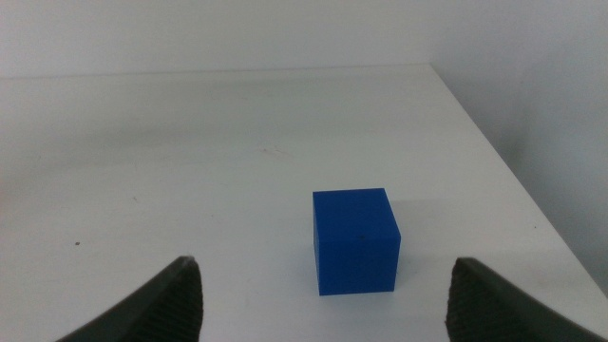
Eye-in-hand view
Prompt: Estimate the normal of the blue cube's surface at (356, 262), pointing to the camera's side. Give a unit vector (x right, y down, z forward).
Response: [0.04, 0.59, -0.81]

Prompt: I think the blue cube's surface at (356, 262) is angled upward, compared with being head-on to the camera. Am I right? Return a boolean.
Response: False

